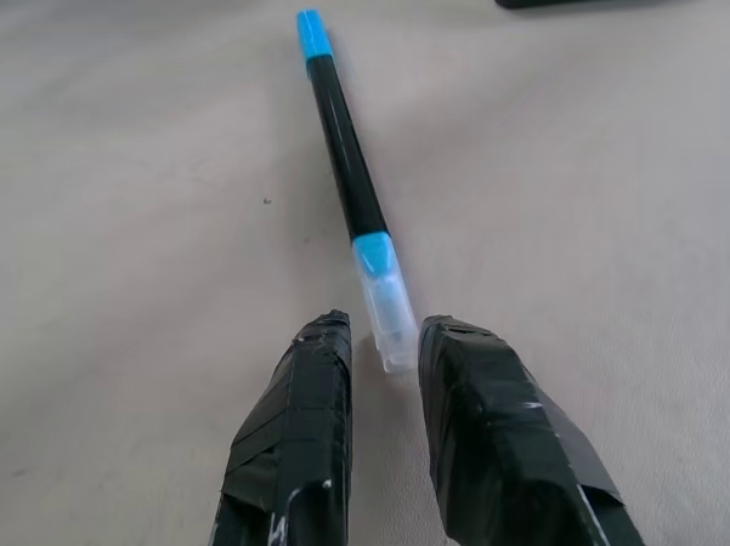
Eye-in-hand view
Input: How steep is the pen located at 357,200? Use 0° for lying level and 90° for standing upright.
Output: 0 degrees
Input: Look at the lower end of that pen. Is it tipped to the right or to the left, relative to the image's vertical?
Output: right
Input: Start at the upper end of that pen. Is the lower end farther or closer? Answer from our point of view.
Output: closer
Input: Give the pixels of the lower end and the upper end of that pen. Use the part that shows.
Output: 403,370 and 305,9
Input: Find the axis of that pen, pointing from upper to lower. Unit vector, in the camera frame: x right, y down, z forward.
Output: (0.21, 0.81, -0.55)
